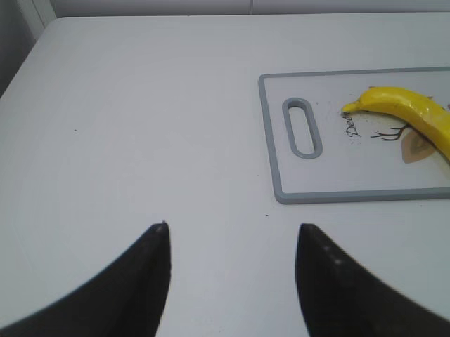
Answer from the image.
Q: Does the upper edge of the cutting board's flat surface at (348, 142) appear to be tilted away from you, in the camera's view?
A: yep
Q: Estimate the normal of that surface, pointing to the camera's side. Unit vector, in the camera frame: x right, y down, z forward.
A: [-0.02, -0.61, -0.79]
